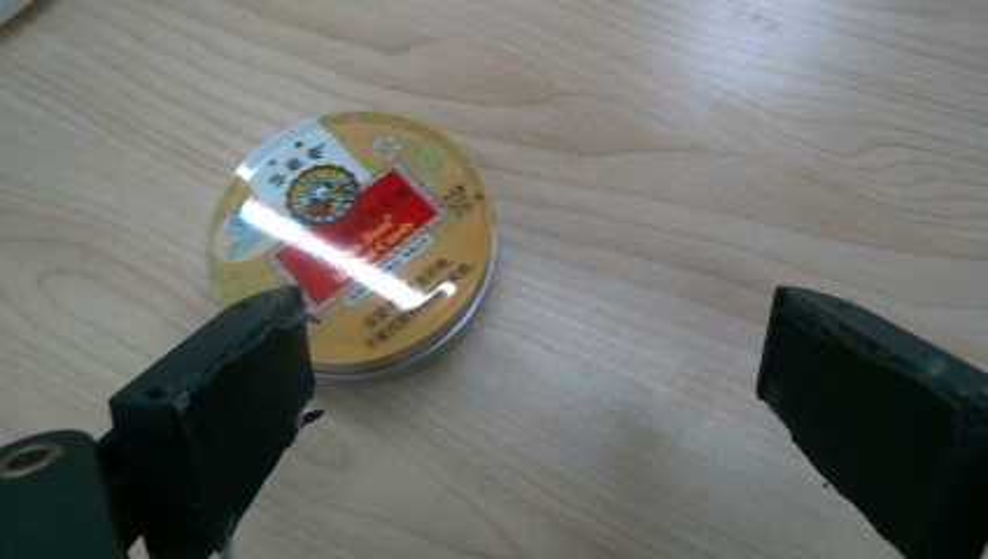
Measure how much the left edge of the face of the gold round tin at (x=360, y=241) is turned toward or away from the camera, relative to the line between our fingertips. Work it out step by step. Normal (right, down, forward): (0.00, -0.38, -0.92)
Line between the fingertips: (1.00, 0.01, 0.01)
Result: 0°
